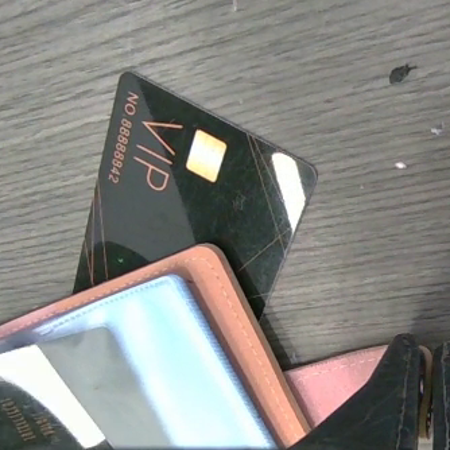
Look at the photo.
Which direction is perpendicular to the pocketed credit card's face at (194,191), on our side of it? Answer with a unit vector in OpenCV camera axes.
x=-0.48, y=0.28, z=-0.83

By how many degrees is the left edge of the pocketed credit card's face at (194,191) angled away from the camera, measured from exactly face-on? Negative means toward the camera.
32

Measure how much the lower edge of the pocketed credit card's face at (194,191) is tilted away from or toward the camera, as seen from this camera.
16° away

